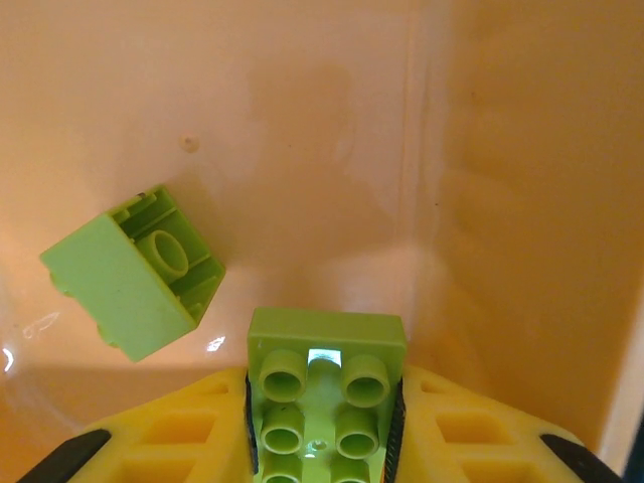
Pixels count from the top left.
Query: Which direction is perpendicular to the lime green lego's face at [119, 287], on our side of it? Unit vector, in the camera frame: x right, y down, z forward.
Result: (-0.01, 0.32, -0.95)
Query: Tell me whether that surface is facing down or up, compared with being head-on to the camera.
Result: Down.
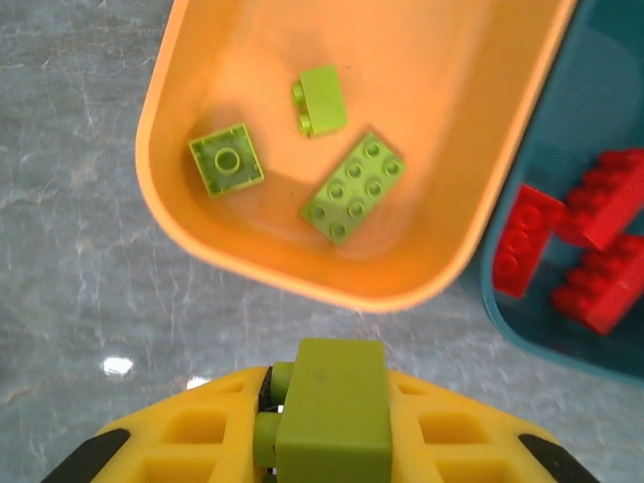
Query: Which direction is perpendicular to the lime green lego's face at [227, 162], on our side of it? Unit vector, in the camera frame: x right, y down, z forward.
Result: (0.12, 0.12, -0.99)
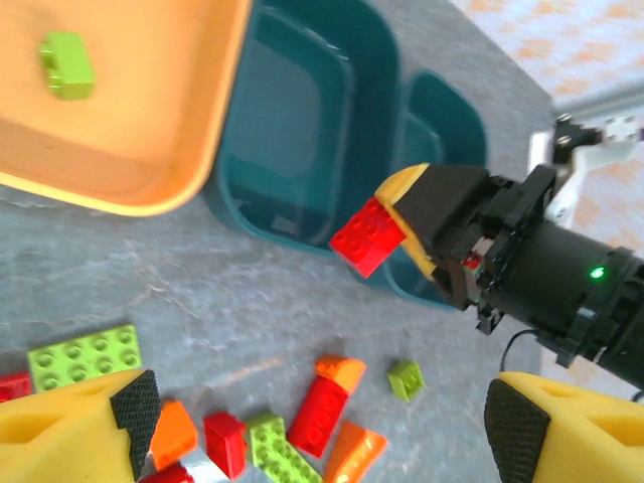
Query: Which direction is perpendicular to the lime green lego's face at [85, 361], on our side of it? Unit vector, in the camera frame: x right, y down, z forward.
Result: (0.61, -0.10, -0.79)
